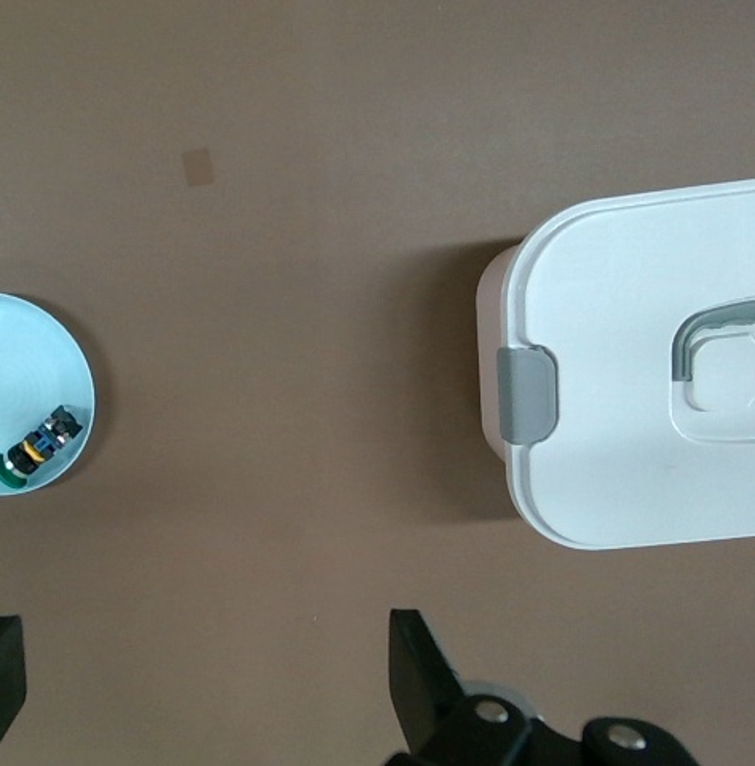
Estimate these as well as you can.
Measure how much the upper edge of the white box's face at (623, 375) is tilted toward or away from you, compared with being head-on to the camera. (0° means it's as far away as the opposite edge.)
toward me by 12°
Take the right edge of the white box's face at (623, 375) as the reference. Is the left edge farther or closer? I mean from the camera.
closer
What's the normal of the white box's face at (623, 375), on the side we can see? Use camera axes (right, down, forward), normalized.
x=0.19, y=0.18, z=-0.96
